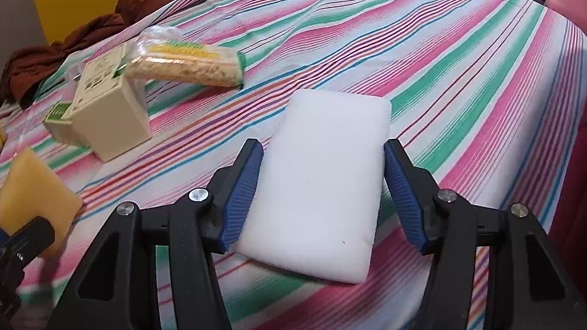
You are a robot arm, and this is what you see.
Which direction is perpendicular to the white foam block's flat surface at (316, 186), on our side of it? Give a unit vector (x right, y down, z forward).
(-0.20, -0.45, -0.87)
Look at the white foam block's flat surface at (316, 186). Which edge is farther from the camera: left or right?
Left.
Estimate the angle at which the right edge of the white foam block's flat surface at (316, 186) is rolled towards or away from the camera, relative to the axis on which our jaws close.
7° towards.
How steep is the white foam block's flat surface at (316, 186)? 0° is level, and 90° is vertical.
6°.
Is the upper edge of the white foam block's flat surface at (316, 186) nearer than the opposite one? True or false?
False.
